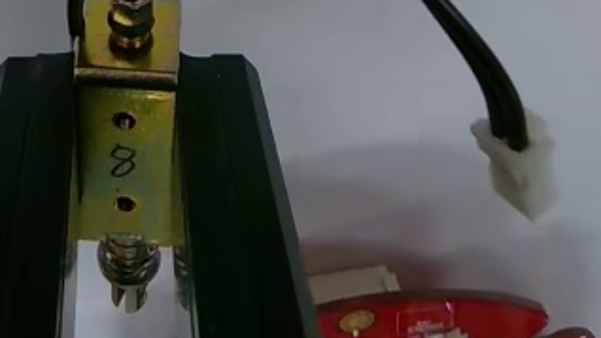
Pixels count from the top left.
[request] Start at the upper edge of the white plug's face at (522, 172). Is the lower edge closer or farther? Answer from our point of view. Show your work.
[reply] Normal (right, down, forward): (0.24, 0.72, -0.65)
Result: Farther
